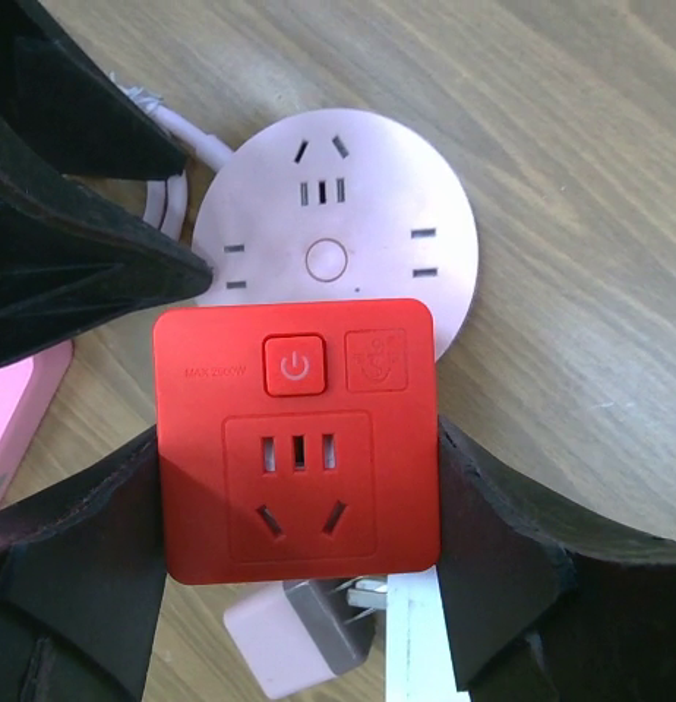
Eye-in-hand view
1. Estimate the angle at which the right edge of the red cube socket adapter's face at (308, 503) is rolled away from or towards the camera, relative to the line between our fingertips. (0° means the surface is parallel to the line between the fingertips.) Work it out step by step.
Normal (right, down, forward): (0.05, -0.01, -1.00)
Line between the fingertips: (1.00, -0.01, 0.02)
Result: away by 2 degrees
